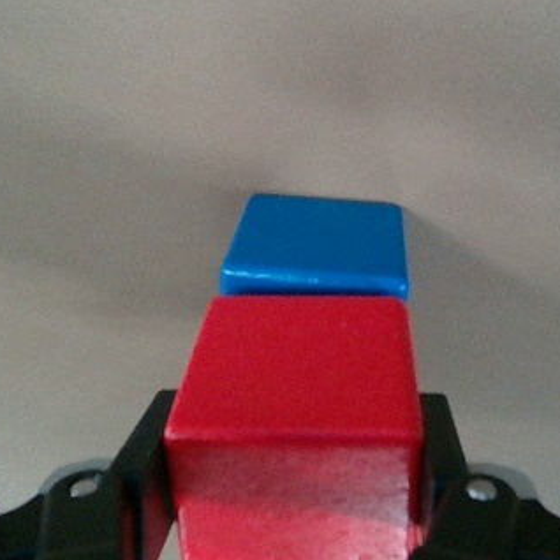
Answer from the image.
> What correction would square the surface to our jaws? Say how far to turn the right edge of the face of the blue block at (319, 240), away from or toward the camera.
turn it toward the camera by 4 degrees
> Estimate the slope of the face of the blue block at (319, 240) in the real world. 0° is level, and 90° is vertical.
88 degrees
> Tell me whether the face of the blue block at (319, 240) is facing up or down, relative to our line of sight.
up
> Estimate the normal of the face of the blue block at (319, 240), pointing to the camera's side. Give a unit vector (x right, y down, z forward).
[0.02, -0.83, -0.55]
